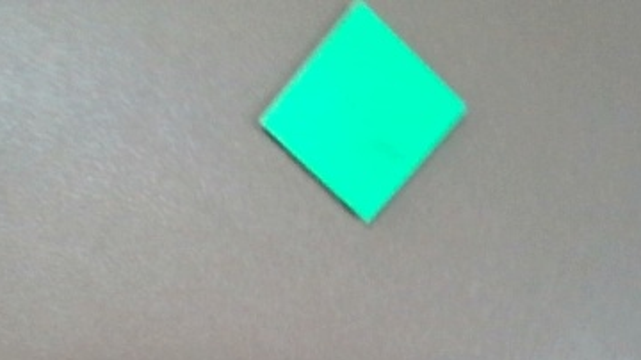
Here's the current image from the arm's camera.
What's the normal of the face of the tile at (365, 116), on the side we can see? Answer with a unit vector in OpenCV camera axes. [0.15, -0.14, -0.98]
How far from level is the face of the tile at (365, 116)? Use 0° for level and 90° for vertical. 2 degrees
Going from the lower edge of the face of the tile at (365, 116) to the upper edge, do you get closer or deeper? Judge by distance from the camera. deeper
